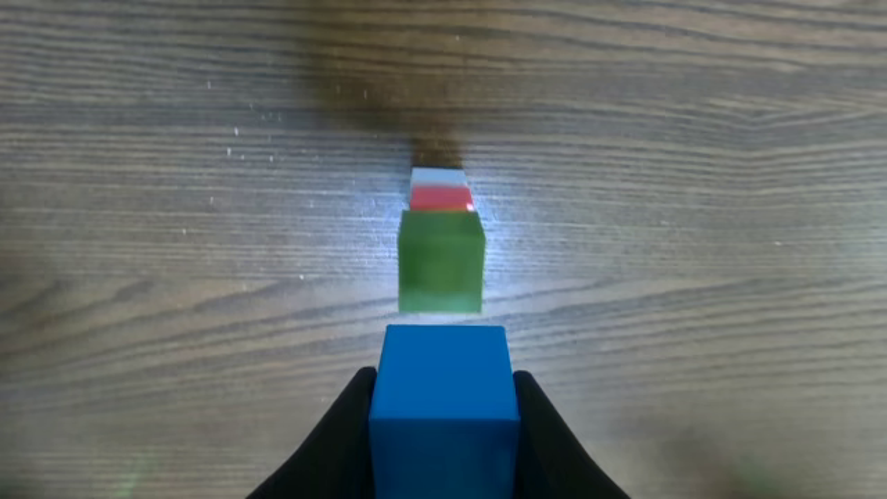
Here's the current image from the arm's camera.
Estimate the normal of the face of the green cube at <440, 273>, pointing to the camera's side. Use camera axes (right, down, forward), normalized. (0.01, 0.25, -0.97)
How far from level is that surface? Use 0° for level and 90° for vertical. 7°
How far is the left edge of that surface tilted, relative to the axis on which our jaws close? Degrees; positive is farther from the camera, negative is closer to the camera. -1
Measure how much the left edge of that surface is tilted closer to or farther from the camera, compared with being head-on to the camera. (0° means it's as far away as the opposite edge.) 0°
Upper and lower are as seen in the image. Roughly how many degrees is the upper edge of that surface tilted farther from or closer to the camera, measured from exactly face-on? Closer to the camera by 18°
